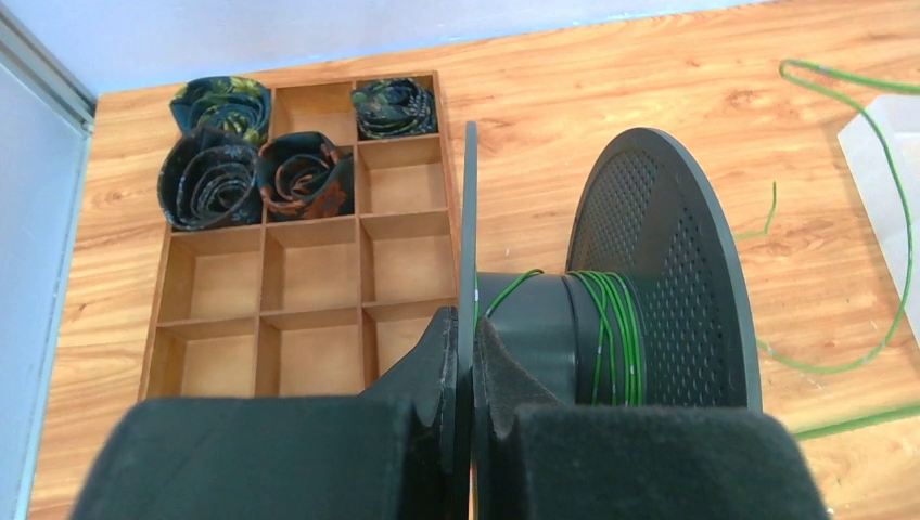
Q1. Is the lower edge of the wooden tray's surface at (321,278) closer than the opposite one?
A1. Yes

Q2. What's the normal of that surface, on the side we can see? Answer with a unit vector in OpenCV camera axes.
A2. x=-0.01, y=-0.42, z=-0.91

